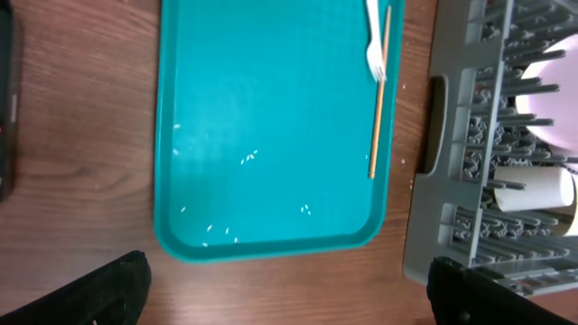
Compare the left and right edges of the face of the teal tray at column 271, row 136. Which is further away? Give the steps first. Normal (right, down, forward): (0.42, 0.08, -0.91)
Result: Right.
